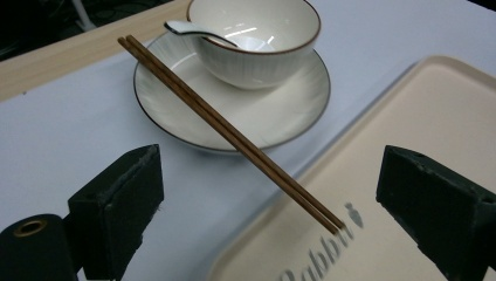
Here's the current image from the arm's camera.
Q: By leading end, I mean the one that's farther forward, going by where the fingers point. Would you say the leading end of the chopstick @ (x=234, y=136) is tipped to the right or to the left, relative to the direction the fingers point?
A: Left
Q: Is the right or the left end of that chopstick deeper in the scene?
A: Left
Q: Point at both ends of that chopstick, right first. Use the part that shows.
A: (x=340, y=232) and (x=121, y=36)
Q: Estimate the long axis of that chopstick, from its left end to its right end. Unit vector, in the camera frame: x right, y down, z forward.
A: x=0.71, y=0.63, z=-0.32
